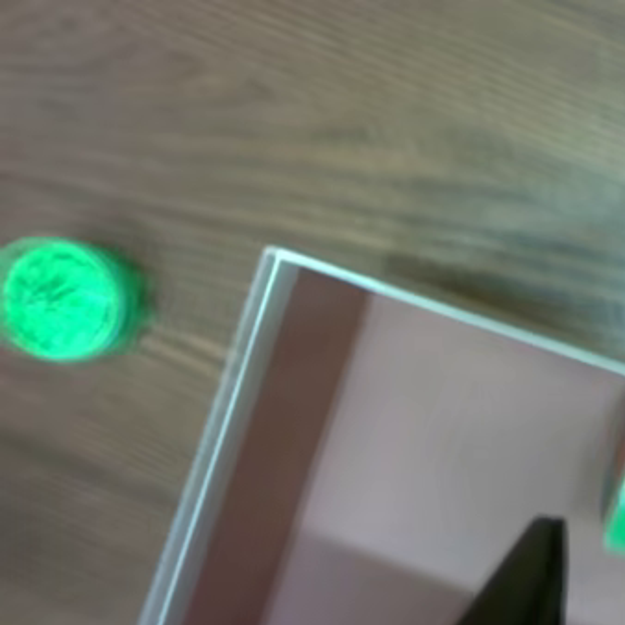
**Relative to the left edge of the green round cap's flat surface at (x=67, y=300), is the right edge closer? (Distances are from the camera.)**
Yes

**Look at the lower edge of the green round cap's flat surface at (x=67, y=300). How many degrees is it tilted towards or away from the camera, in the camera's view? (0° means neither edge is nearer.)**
2° away from the camera

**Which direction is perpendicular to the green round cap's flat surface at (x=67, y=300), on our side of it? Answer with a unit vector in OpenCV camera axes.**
(-0.42, 0.04, -0.91)

